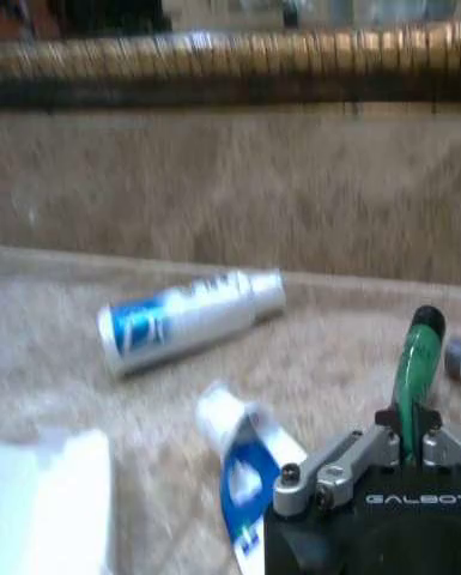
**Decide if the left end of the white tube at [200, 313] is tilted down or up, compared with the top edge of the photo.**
Down.

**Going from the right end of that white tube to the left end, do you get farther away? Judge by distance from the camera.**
No.

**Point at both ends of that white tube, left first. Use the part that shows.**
[104, 349] and [282, 283]

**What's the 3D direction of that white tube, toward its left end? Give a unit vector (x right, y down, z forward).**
(-0.94, 0.27, -0.23)

